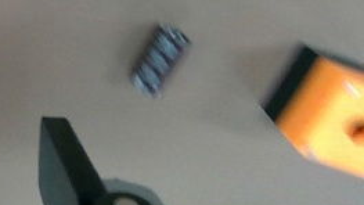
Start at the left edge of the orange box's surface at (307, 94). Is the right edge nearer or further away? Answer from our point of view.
Nearer
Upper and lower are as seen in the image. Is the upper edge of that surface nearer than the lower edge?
No
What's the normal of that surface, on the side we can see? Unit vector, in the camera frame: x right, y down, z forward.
x=-0.81, y=-0.32, z=-0.49
